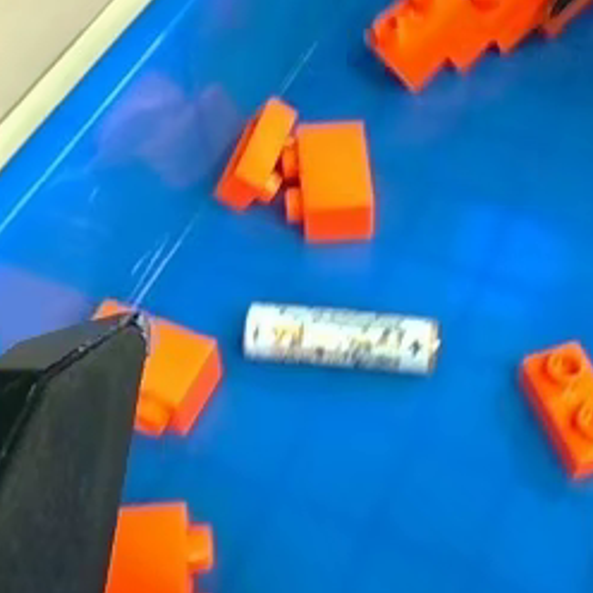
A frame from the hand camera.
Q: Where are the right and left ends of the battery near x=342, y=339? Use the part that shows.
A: x=439, y=347 and x=246, y=331
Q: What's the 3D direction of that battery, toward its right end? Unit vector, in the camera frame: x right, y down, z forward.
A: x=0.99, y=0.08, z=-0.14
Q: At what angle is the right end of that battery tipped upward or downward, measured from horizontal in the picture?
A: 5 degrees down
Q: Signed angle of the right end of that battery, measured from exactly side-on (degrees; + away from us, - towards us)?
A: -5
